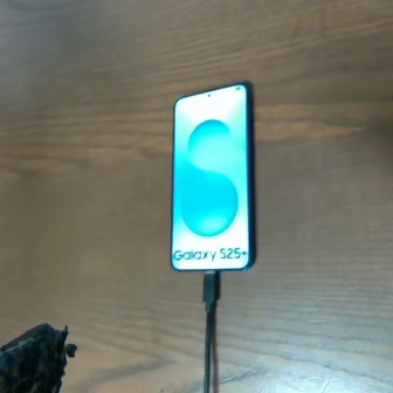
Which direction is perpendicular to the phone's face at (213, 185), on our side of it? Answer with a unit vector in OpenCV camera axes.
x=-0.51, y=-0.18, z=-0.84
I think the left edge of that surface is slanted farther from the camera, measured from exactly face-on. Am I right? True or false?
True.
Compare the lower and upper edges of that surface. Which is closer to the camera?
Lower.
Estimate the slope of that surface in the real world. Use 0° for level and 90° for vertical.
1 deg.
